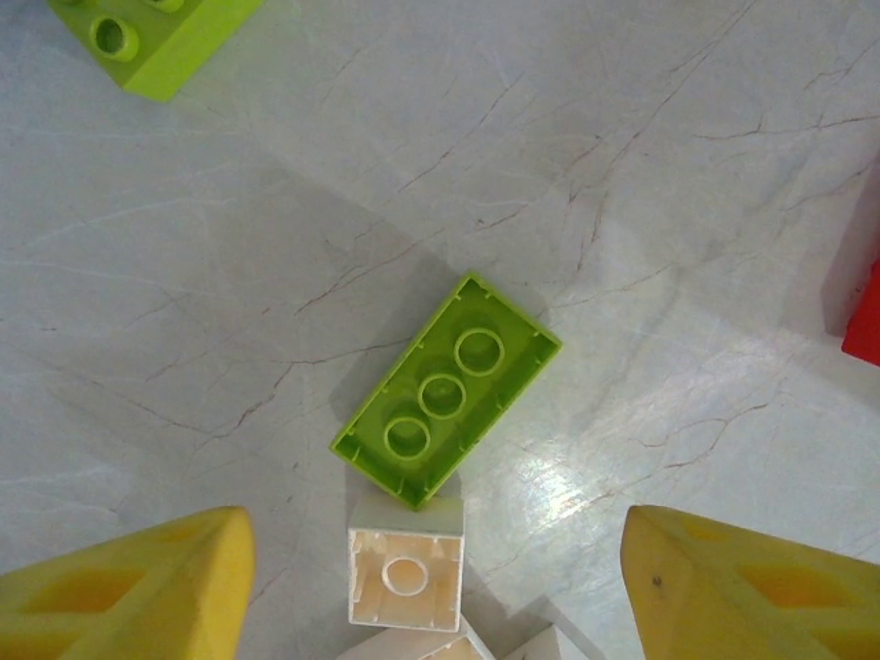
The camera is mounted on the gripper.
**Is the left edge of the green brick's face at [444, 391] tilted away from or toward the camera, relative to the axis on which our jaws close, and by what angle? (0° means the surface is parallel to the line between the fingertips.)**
away from the camera by 1°

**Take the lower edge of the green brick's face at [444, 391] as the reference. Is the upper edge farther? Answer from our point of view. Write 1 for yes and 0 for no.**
0

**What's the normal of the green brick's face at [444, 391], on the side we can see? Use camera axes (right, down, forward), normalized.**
[0.00, 0.26, -0.96]

